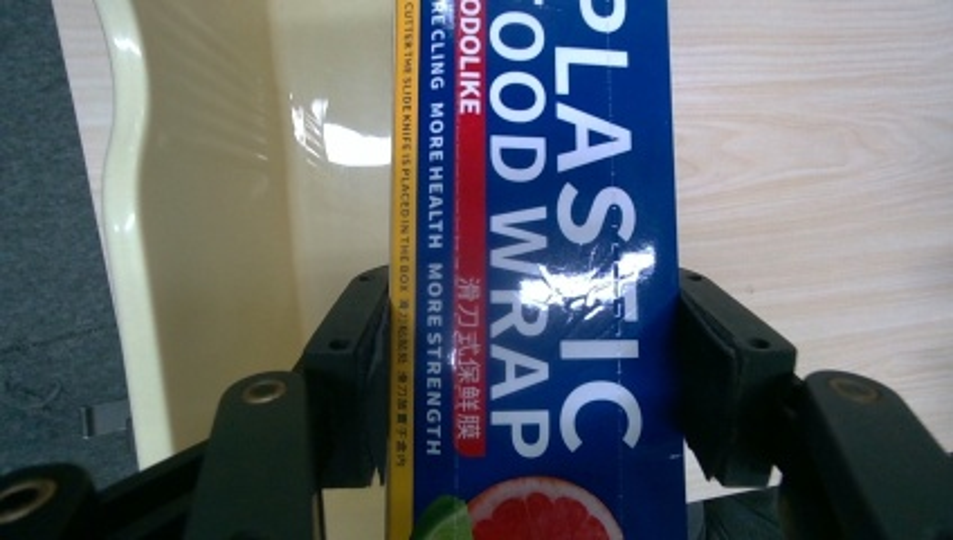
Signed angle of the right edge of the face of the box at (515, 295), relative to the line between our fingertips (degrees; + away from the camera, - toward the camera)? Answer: 5
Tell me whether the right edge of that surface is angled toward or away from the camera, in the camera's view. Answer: Away from the camera.
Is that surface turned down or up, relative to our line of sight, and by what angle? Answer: 3 deg up.
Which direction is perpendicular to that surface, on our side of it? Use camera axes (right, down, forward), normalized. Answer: (0.09, -0.11, -0.99)
